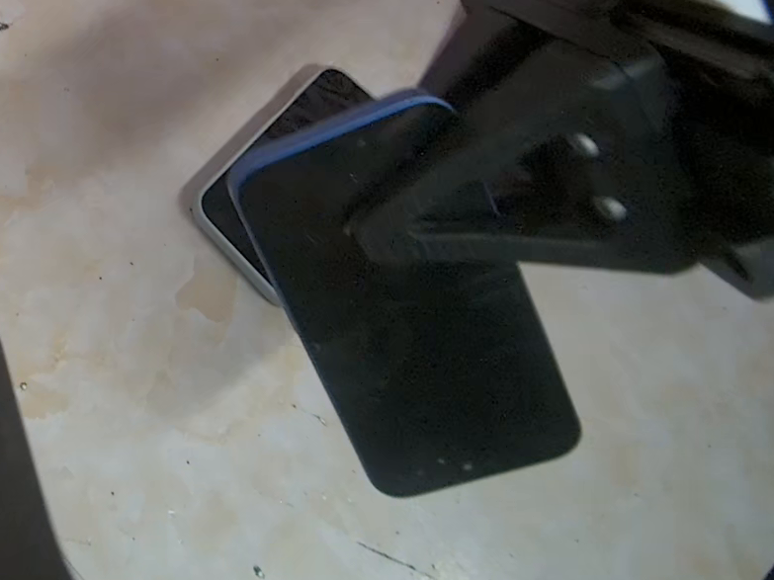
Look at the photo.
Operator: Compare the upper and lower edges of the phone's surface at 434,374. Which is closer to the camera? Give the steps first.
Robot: Normal (right, down, forward): x=0.39, y=0.49, z=-0.78
Result: upper
